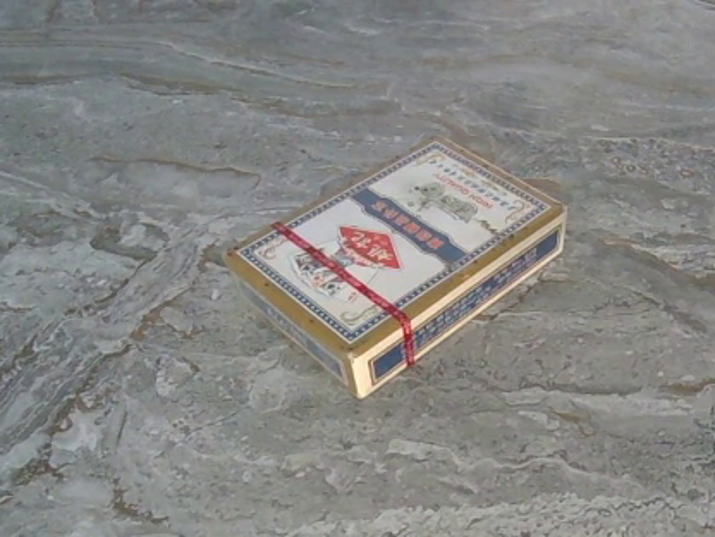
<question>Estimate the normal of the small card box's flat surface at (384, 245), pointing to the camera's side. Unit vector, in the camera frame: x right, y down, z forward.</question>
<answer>(-0.13, -0.73, -0.67)</answer>
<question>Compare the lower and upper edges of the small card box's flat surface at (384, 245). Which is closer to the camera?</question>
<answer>The lower edge.</answer>
